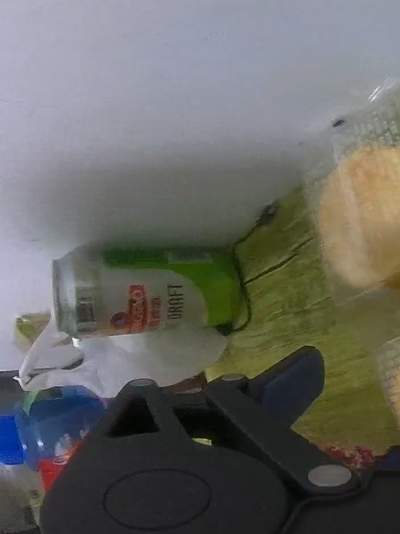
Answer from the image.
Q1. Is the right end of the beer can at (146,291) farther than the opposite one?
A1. Yes.

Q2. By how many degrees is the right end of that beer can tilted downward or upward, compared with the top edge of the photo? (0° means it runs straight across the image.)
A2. Up by 1 degree.

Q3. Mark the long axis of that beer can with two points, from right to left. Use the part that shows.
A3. (241,288) and (53,293)

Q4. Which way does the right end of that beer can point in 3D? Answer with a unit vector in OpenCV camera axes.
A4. x=0.92, y=0.00, z=0.40

